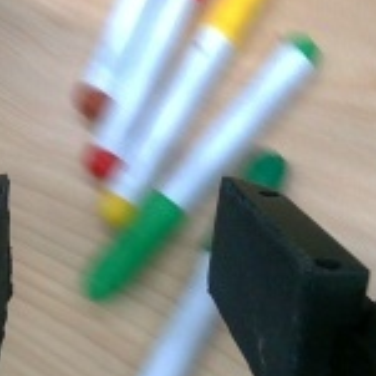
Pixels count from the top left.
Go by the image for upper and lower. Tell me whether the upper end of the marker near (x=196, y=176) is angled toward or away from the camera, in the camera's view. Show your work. Ends: upper (x=313, y=41); lower (x=90, y=297)
Axis, lower to upper (right, down, forward): (0.62, -0.73, 0.29)
Result: Away.
